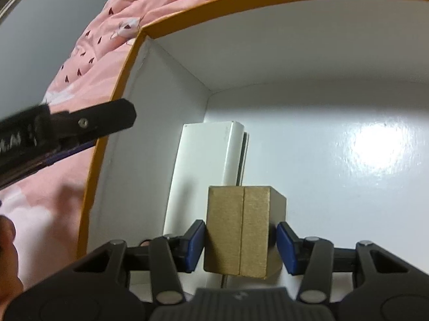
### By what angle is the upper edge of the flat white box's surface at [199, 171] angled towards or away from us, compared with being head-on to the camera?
16° away from us

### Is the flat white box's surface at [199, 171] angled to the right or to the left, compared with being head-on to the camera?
to the left

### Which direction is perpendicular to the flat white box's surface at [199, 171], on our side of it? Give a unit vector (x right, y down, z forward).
[-0.51, -0.26, -0.82]

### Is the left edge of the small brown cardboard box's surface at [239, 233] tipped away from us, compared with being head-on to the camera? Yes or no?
yes

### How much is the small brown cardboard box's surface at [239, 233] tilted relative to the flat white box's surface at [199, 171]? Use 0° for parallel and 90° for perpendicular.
6°

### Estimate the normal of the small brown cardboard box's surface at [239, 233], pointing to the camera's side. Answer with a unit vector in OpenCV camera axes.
[-0.42, -0.31, -0.85]

